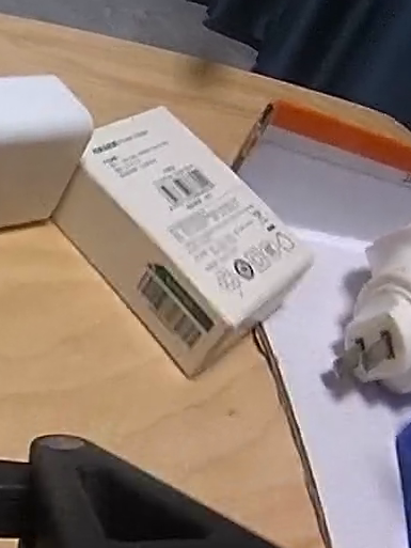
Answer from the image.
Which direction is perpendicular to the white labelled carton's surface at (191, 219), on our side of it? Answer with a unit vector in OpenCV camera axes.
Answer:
x=0.52, y=-0.64, z=-0.56
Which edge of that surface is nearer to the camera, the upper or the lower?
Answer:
The lower edge.
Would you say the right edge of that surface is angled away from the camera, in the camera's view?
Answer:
Yes.
